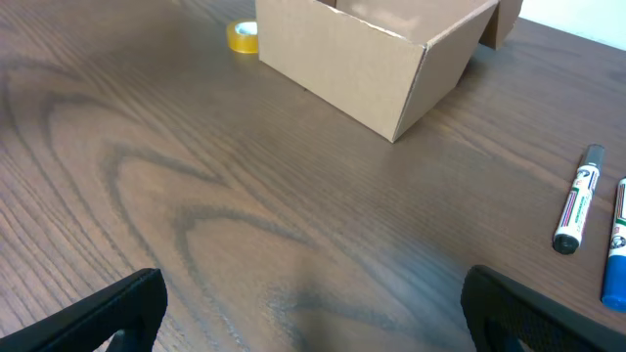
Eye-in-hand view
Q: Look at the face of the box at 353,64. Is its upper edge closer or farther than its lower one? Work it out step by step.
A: Normal (right, down, forward): [-0.67, 0.55, -0.50]
Result: Closer
